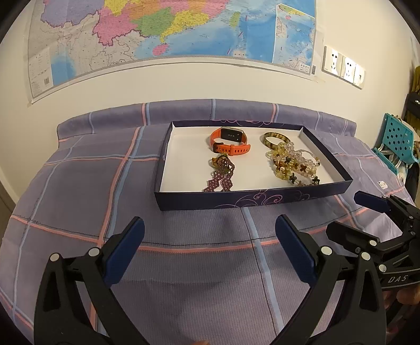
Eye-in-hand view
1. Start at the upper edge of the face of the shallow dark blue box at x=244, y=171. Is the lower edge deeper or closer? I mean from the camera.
closer
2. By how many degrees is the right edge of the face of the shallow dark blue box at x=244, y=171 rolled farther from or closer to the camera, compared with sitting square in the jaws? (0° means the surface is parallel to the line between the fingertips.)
2 deg farther from the camera
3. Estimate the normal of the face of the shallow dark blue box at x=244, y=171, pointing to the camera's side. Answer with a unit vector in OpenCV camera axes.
x=0.04, y=-0.74, z=-0.68
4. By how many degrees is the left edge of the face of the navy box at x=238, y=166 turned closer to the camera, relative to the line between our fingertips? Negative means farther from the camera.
1
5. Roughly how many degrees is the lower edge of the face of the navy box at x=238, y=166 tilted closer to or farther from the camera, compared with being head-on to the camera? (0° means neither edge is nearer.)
50 deg closer to the camera
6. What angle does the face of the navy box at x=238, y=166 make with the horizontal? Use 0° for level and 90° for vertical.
1 deg
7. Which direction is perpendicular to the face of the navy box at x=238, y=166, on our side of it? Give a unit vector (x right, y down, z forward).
x=0.04, y=-0.74, z=-0.67
